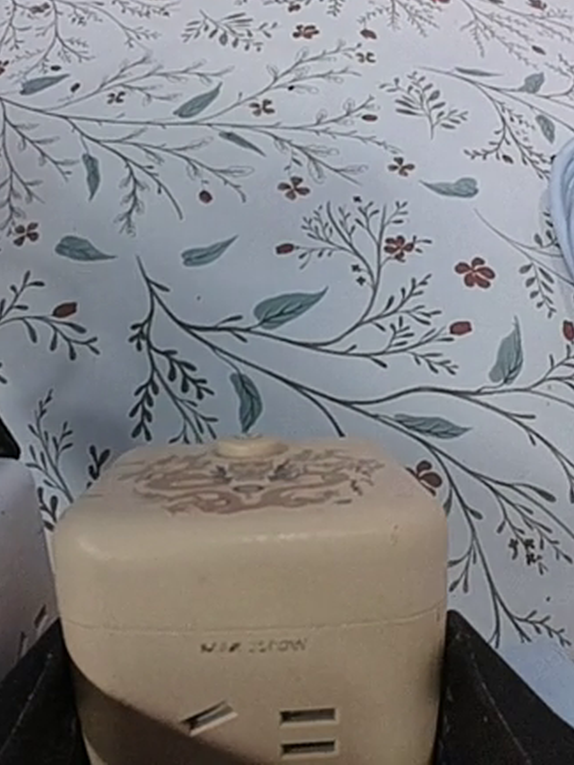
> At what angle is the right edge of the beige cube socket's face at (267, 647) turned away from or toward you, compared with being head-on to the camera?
Away by 2°.
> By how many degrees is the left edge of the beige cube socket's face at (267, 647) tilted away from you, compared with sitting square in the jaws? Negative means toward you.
0
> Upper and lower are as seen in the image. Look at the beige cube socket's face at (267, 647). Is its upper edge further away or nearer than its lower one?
Nearer.
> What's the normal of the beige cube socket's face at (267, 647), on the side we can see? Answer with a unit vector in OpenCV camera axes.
(0.06, 0.08, -1.00)
